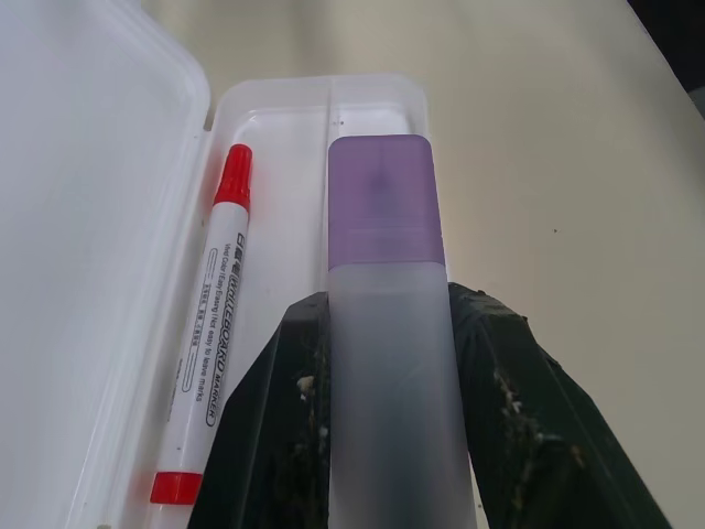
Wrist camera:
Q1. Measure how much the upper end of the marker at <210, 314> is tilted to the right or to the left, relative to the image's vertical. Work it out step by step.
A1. Ends: upper <241, 144>; lower <176, 505>
Result: 10 deg to the right.

